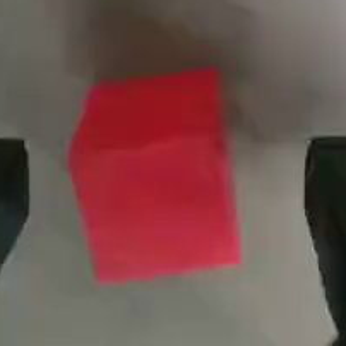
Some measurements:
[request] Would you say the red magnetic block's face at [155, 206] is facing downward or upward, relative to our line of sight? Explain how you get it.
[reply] Normal (right, down, forward): x=-0.03, y=0.54, z=-0.84
Result: Down.
